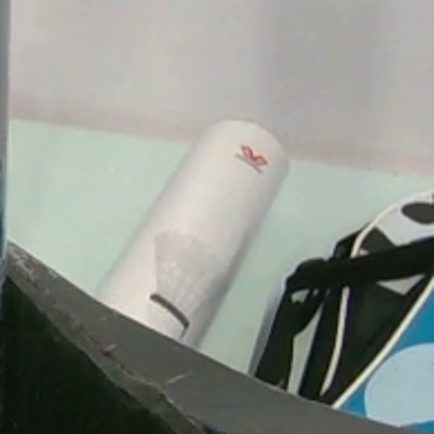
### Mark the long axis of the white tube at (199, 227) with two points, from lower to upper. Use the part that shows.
(144, 326) and (256, 125)

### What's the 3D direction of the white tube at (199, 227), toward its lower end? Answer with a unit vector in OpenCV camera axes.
(-0.27, 0.54, -0.80)

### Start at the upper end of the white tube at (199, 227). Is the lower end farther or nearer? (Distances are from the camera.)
Nearer

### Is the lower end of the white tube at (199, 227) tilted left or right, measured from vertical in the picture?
Left

